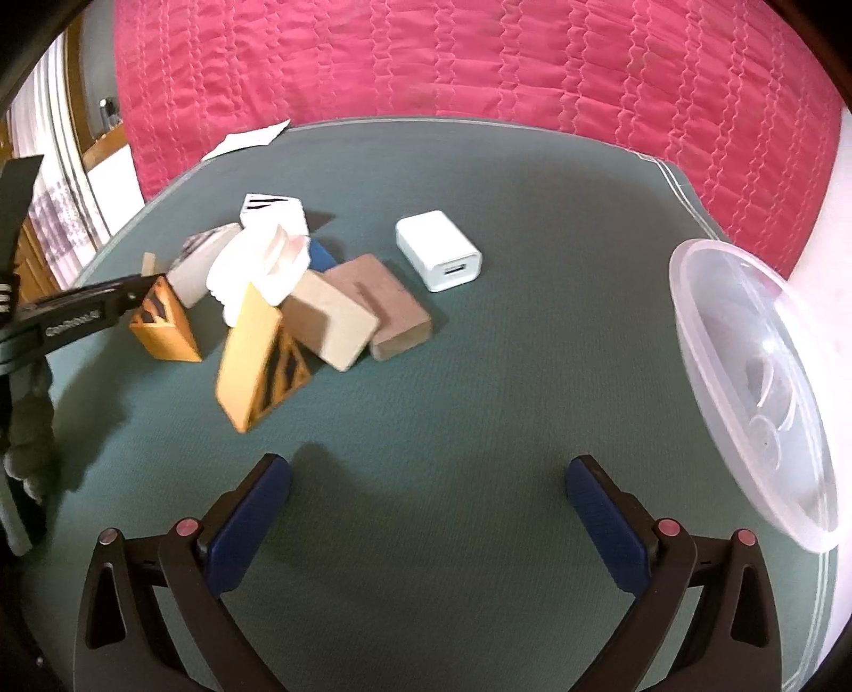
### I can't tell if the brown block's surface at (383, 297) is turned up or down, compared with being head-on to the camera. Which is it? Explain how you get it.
Normal (right, down, forward): x=-0.03, y=-0.60, z=-0.80
Result: Up.

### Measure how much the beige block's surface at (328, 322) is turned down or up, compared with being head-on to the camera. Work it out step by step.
Normal (right, down, forward): x=-0.08, y=0.34, z=-0.94
Result: 17° down.

